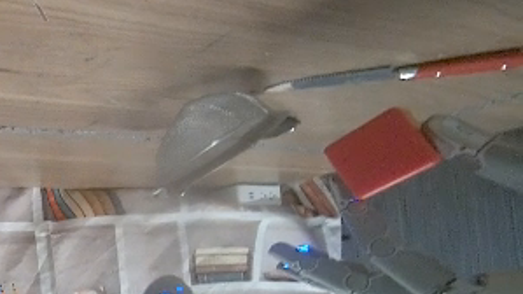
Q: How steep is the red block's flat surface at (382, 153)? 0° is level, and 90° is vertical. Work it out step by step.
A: Normal (right, down, forward): x=-0.15, y=-0.27, z=-0.95
Up: x=0.15, y=0.96, z=-0.22
Result: 86 degrees
